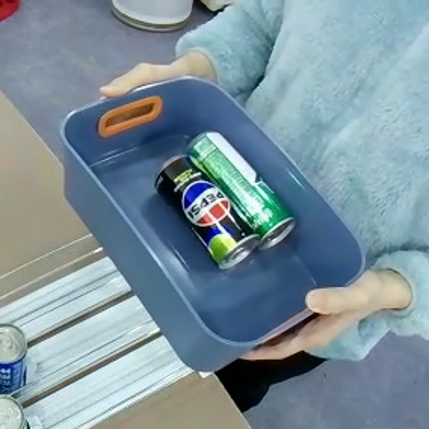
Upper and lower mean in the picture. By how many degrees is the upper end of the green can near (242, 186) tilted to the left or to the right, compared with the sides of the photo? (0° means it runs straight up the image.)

to the left by 40°

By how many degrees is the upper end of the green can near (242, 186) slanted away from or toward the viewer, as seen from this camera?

away from the viewer by 19°

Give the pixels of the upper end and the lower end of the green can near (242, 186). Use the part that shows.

(198, 135) and (285, 238)

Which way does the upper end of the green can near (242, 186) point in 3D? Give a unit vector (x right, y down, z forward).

[-0.59, -0.75, 0.31]

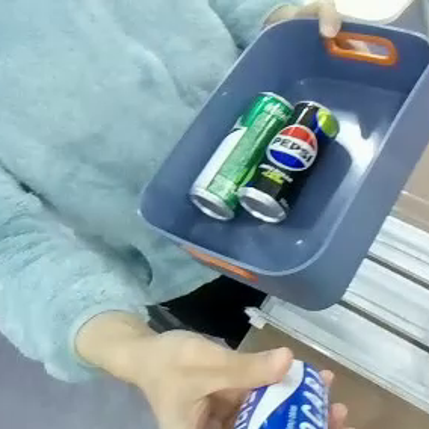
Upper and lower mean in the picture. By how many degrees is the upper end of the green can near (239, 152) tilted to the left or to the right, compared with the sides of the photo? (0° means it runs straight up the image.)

to the right by 34°

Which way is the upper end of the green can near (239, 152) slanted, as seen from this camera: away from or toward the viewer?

away from the viewer

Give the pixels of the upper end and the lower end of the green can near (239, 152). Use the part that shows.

(278, 95) and (201, 211)

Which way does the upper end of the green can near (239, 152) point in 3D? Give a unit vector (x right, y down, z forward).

[0.52, -0.84, 0.18]

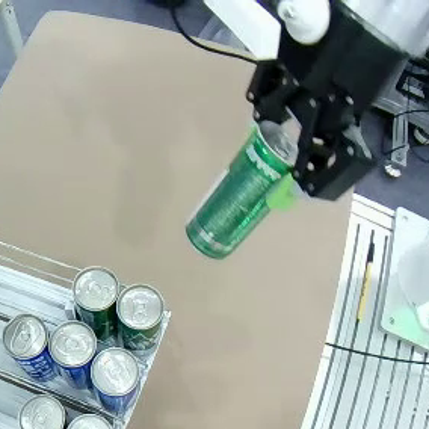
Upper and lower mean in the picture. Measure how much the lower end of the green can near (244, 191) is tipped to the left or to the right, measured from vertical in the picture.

to the left by 34°

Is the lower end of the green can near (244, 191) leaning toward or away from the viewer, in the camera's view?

away from the viewer

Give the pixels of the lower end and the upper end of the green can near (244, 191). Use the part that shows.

(202, 252) and (285, 129)

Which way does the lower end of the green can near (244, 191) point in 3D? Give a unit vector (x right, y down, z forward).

[-0.46, 0.67, 0.58]

